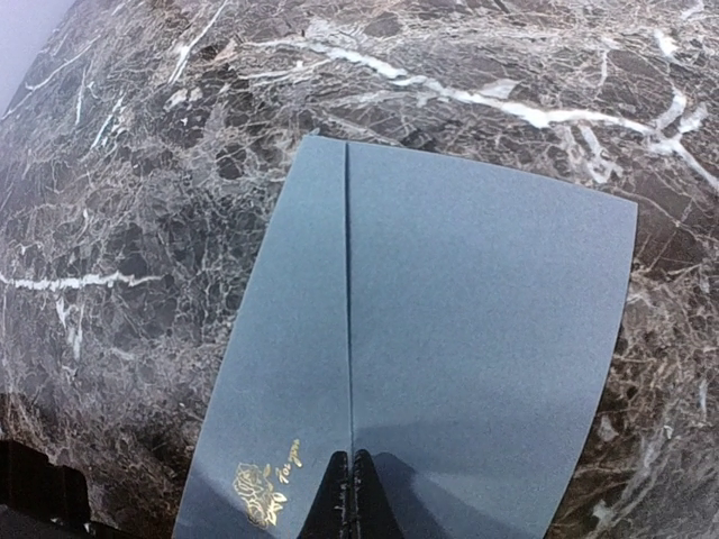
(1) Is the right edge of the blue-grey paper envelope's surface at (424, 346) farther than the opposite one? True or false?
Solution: False.
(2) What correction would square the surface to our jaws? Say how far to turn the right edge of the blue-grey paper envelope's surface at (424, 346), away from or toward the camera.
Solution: Turn it away from the camera by 21°.
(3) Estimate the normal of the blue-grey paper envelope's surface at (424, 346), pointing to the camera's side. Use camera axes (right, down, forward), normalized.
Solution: [-0.35, -0.27, -0.90]
